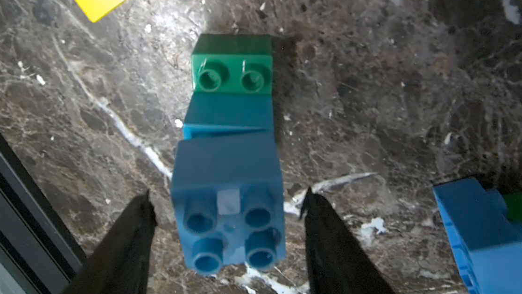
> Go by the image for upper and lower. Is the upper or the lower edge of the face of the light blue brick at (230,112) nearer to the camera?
Lower
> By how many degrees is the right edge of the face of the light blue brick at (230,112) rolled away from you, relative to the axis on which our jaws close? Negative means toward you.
-2
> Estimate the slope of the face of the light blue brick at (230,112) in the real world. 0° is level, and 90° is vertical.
83°
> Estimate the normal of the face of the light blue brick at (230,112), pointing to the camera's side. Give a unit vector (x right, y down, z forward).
(0.05, -0.67, -0.74)
